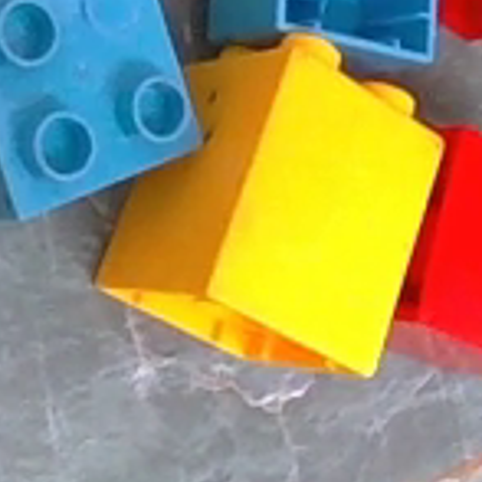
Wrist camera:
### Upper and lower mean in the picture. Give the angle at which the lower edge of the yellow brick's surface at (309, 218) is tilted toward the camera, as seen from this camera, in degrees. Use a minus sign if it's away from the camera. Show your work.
Normal (right, down, forward): (0.58, 0.01, -0.82)
Result: 1

